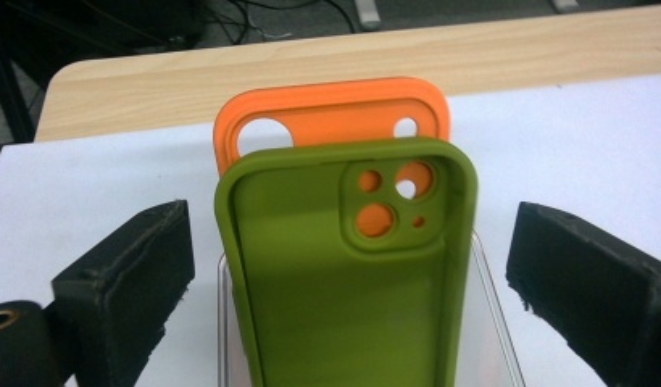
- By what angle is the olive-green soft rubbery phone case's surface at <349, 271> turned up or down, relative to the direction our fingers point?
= 1° down
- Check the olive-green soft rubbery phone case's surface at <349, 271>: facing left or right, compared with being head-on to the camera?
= right
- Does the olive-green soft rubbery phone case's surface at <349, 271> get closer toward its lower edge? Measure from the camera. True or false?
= false
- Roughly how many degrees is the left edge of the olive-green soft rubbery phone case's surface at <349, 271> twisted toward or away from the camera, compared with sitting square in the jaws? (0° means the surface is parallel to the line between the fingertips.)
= 4° toward
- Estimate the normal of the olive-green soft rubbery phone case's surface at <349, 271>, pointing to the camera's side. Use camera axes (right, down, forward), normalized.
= x=0.09, y=0.33, z=-0.94
